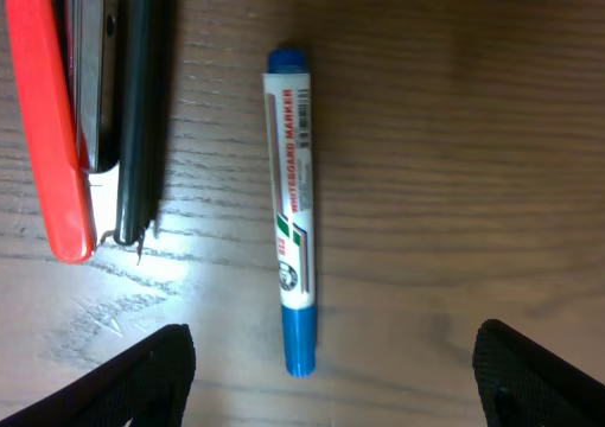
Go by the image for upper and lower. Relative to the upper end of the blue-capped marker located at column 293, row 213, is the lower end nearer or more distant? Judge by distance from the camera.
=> more distant
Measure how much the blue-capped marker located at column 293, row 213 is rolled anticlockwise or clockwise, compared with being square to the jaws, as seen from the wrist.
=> 0°
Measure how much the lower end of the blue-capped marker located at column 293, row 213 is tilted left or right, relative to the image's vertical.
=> right by 3°
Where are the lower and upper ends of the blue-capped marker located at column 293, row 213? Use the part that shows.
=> column 301, row 376 and column 286, row 49
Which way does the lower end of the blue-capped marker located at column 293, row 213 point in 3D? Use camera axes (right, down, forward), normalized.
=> x=0.03, y=0.92, z=0.38
